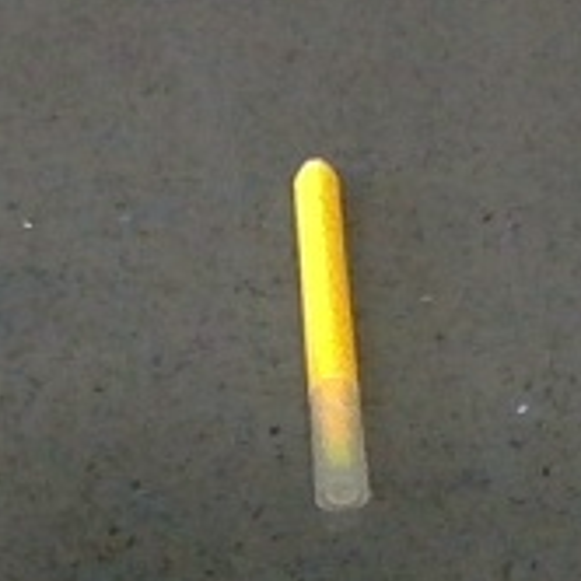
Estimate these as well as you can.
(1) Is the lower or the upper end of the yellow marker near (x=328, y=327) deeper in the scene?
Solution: upper
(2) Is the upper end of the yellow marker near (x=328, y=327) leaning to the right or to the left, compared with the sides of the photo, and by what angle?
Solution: left by 5 degrees
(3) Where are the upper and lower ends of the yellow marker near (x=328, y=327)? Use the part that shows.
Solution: (x=314, y=159) and (x=344, y=508)
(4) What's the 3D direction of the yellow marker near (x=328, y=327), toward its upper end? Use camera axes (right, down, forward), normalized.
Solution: x=-0.05, y=-0.77, z=0.64
